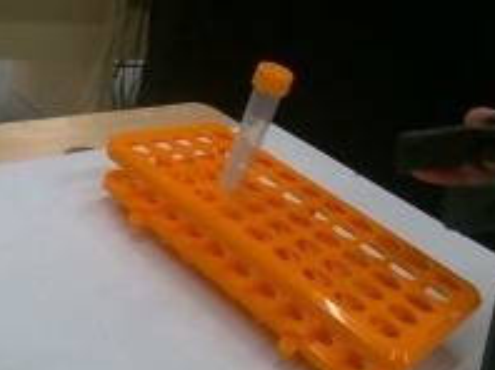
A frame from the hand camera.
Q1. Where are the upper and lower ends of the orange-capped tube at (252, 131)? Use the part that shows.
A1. (278, 64) and (227, 194)

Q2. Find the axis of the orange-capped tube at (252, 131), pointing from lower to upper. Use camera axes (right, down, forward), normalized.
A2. [0.34, -0.82, -0.46]

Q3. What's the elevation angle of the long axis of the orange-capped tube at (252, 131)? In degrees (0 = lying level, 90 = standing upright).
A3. 87 degrees

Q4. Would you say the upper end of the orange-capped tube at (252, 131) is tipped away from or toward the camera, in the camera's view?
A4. toward

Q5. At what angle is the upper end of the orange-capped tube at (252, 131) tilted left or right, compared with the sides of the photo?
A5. right by 22 degrees

